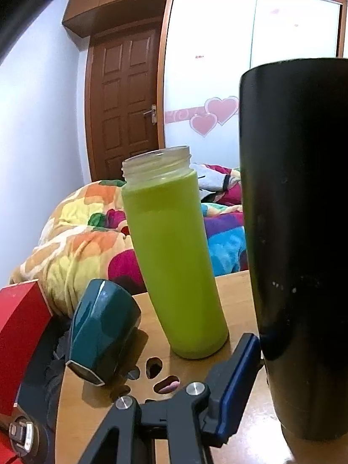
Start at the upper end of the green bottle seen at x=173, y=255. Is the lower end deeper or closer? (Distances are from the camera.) deeper
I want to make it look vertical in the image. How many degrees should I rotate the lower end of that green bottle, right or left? turn it 15° left
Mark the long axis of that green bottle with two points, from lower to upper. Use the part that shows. x=208, y=357 and x=154, y=151
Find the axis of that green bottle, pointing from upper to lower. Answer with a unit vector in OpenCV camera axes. (0.23, 0.92, 0.33)
